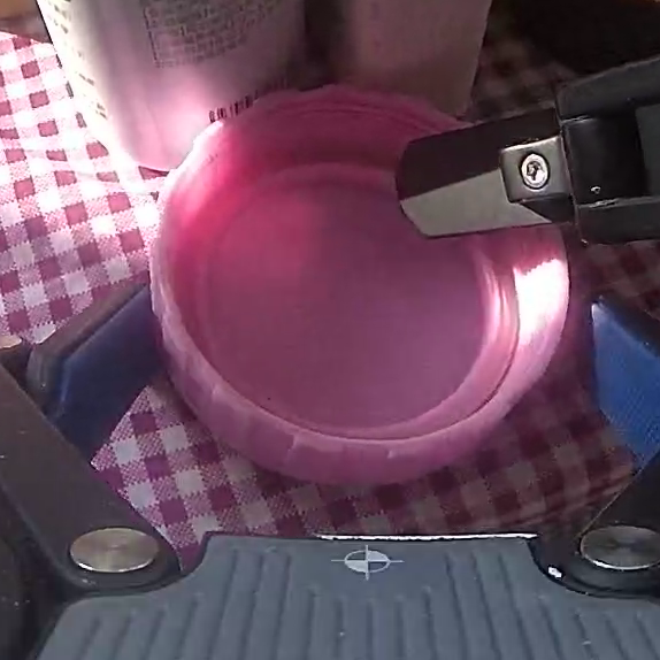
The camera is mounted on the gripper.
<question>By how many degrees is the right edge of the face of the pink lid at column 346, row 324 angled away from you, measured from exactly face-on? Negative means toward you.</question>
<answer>4</answer>
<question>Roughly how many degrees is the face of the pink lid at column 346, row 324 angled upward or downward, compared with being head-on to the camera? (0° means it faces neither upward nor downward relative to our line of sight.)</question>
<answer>up by 19 degrees</answer>
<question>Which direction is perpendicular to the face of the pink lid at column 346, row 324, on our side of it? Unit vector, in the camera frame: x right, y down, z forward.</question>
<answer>[0.05, -0.31, -0.95]</answer>
